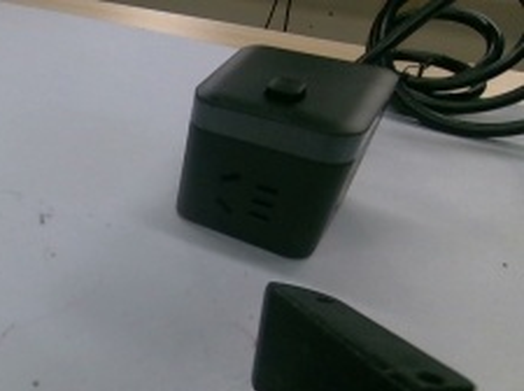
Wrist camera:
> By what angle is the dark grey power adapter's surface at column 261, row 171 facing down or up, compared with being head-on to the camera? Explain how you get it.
Normal (right, down, forward): [-0.30, 0.48, -0.83]
Result: Down by 28 degrees.
